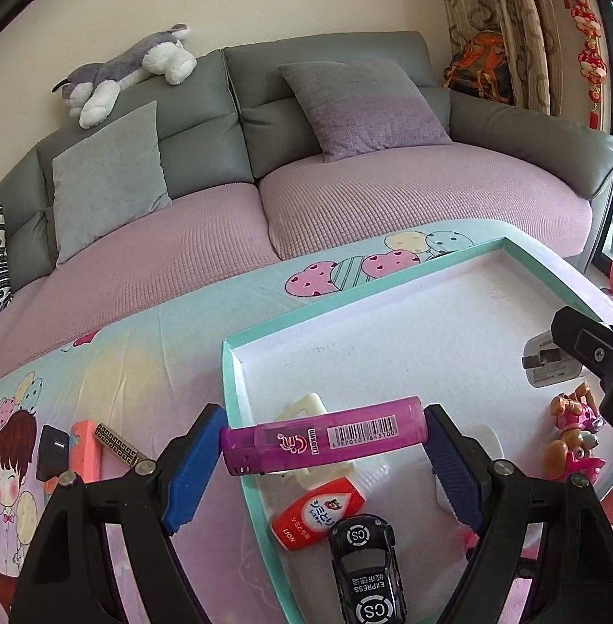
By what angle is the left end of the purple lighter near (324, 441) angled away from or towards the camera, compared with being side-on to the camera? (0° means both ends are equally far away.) 2° away from the camera
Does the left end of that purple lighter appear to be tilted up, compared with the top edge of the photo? No
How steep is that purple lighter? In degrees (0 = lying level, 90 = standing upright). 4°
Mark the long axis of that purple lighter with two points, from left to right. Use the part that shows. (221, 456) and (425, 417)
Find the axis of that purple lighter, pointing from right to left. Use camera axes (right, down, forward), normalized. x=-0.98, y=0.20, z=0.01
